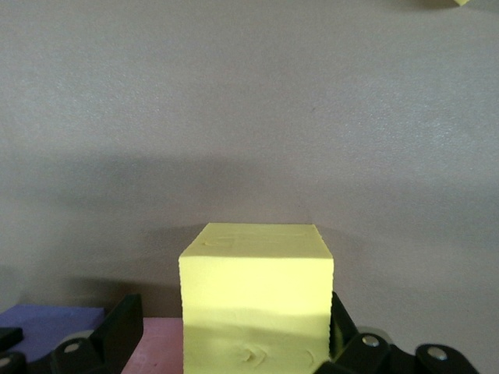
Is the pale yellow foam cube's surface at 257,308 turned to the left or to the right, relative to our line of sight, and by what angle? 3° left
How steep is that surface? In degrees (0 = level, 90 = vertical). 1°
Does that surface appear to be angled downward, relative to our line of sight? yes
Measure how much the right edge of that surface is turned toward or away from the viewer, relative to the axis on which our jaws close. 4° toward
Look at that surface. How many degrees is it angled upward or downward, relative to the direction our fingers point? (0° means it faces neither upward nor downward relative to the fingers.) 1° up
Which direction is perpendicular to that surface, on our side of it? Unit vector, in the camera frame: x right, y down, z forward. (-0.06, 0.10, -0.99)
